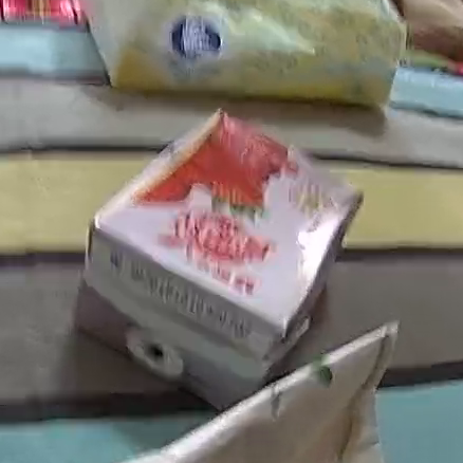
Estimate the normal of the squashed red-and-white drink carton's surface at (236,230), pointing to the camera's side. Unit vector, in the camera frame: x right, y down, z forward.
x=0.30, y=-0.75, z=-0.59
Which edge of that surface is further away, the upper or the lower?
the upper edge
